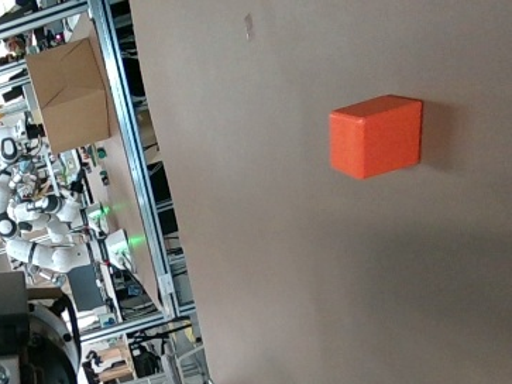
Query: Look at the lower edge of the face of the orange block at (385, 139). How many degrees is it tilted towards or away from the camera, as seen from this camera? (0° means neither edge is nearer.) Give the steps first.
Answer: Normal (right, down, forward): x=0.34, y=0.22, z=-0.92
Result: 11 degrees away from the camera.
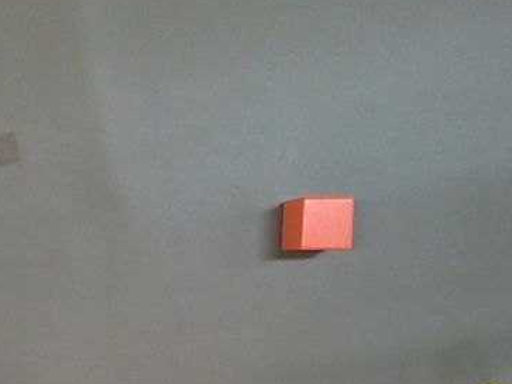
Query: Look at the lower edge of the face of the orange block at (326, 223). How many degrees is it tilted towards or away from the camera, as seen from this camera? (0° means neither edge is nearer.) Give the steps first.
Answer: Normal (right, down, forward): x=0.32, y=-0.11, z=-0.94
Result: 3 degrees towards the camera.
